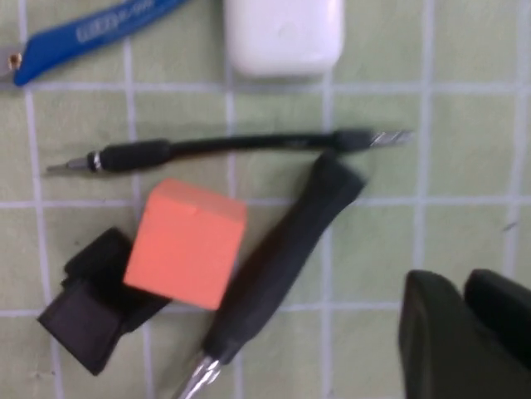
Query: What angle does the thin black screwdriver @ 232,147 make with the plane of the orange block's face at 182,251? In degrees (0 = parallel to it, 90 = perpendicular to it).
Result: 1 degree
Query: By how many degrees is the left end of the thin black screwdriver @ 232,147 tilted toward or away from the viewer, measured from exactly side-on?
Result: toward by 2 degrees
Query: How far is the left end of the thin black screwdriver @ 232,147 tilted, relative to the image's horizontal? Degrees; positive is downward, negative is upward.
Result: 4
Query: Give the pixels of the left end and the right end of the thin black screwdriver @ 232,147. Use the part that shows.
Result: 45,161 and 411,132
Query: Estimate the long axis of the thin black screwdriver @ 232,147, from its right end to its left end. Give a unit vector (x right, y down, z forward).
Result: x=-0.99, y=0.09, z=-0.08
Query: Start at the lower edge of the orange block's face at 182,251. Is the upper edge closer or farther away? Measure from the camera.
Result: closer
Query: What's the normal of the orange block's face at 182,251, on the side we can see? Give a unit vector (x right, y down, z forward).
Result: x=0.08, y=0.17, z=-0.98
